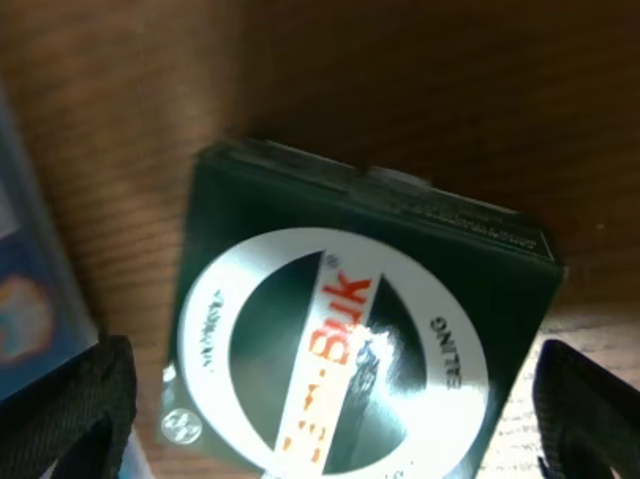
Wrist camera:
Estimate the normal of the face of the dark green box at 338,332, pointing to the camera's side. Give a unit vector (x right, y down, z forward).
[-0.19, 0.34, -0.92]
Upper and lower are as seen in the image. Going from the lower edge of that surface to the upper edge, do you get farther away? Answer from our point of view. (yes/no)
No
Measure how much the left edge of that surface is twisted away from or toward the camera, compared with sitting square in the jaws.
Away from the camera by 9°
